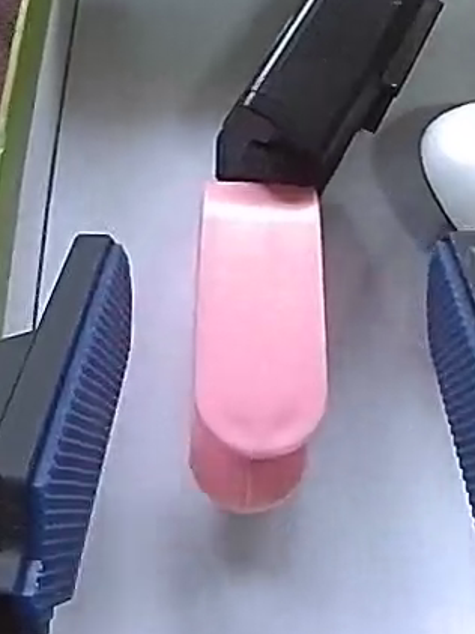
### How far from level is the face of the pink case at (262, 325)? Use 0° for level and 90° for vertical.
5°

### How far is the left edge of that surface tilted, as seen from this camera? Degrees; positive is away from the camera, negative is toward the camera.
-4

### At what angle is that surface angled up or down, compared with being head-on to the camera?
up by 26°

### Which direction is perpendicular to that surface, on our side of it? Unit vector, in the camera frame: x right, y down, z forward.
[0.03, -0.45, -0.89]

